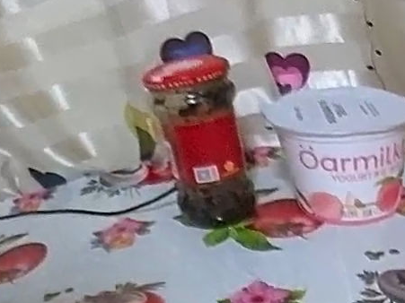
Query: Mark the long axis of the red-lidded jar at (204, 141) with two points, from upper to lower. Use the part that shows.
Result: (185, 58) and (222, 226)
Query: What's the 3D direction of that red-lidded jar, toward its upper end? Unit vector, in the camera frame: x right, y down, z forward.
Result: [-0.19, -0.91, -0.37]
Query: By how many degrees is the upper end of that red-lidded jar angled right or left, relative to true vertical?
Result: 1 degree right
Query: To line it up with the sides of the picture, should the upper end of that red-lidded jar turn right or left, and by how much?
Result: Turn it 12 degrees right
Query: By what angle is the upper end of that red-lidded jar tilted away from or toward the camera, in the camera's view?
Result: 21 degrees toward
